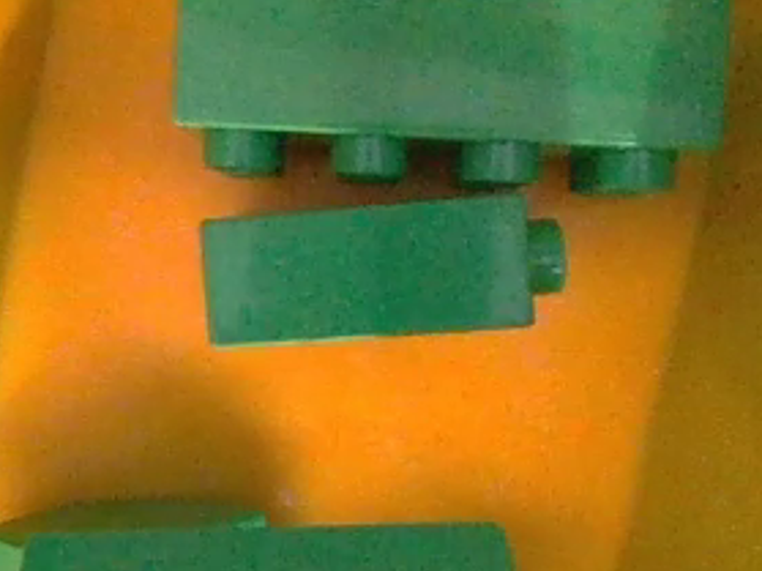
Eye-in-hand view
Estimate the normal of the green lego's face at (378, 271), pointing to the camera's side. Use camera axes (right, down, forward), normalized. [-0.01, 0.06, -1.00]
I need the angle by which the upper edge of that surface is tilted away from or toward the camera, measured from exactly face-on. Toward the camera by 3 degrees
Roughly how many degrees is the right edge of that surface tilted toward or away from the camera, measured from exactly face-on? Toward the camera by 1 degree
